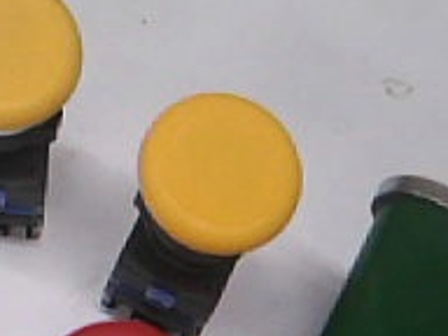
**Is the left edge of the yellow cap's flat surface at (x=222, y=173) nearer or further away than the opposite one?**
nearer

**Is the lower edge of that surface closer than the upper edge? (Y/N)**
Y

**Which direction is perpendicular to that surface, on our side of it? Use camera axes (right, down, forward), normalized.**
x=0.18, y=-0.43, z=-0.88

